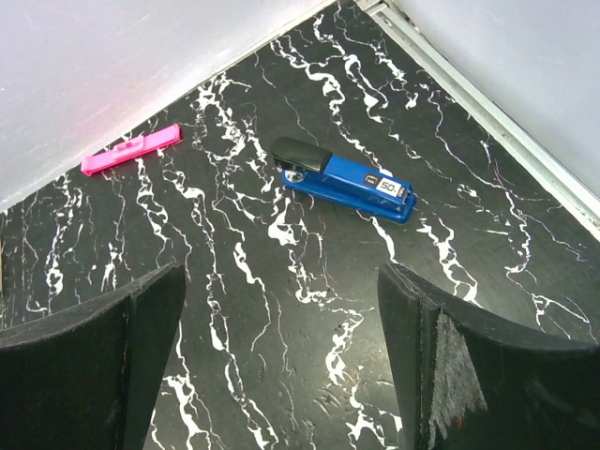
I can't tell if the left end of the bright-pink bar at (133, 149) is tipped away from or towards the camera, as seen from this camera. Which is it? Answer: Away from the camera
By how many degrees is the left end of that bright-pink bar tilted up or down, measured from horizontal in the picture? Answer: 21° down
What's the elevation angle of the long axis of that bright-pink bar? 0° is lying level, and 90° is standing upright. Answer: 2°
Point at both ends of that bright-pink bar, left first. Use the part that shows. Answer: (81, 169) and (182, 130)
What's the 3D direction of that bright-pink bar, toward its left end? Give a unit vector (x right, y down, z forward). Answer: (-0.94, 0.29, 0.16)
